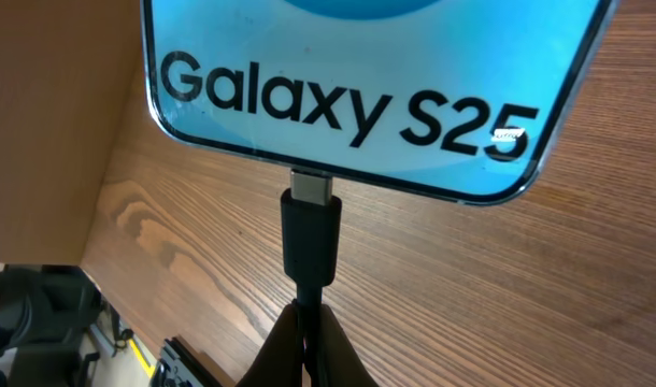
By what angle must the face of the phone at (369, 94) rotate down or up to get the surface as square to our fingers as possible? Turn it down by 1°.
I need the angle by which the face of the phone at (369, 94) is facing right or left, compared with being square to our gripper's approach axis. Left by 15°.
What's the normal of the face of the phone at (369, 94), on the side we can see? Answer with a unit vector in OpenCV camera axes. x=-0.22, y=0.39, z=-0.89
